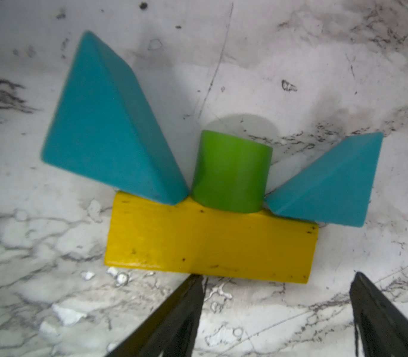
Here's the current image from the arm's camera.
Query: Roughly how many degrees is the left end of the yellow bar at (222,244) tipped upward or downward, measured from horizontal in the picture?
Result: up by 7 degrees
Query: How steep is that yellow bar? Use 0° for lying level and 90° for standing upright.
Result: 1 degree
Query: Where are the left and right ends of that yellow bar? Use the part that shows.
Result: (103,229) and (317,255)
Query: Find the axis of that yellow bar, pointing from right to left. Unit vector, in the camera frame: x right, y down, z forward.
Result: x=-0.98, y=-0.19, z=0.11
